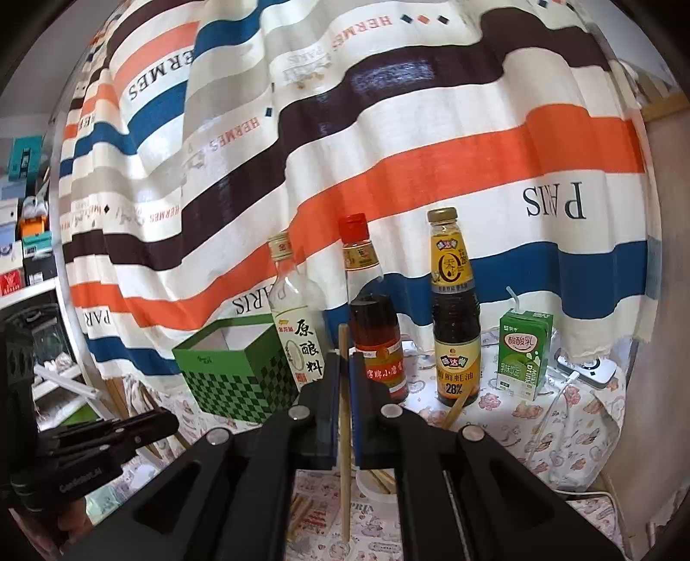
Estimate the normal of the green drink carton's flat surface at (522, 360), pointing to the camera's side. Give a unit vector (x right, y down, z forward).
(-0.84, 0.25, -0.47)
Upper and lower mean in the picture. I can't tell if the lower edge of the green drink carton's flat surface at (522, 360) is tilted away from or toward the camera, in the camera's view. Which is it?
Away
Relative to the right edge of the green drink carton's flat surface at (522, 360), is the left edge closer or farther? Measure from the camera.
Farther
